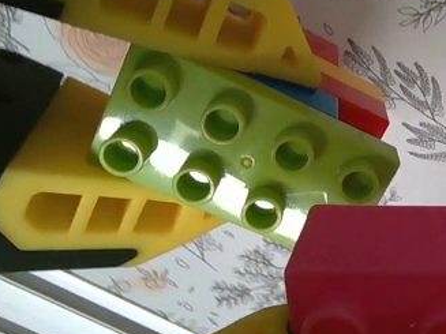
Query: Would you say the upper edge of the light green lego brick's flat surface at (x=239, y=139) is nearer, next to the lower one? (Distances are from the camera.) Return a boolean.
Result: true
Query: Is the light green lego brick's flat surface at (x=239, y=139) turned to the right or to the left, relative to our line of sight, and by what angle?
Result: 9 degrees left
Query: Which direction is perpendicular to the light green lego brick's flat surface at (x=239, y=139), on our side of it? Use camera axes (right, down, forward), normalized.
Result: [-0.18, 0.33, -0.93]
